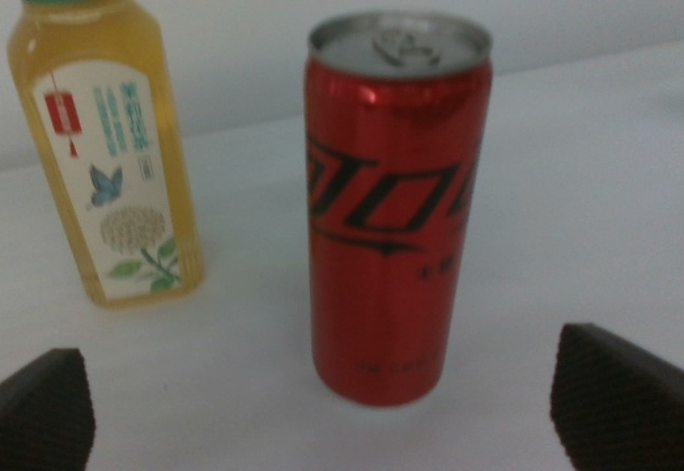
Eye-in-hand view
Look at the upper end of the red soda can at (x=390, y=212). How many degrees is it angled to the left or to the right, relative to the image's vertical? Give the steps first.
Ends: upper (x=403, y=12); lower (x=379, y=405)
Result: 3 degrees to the right.
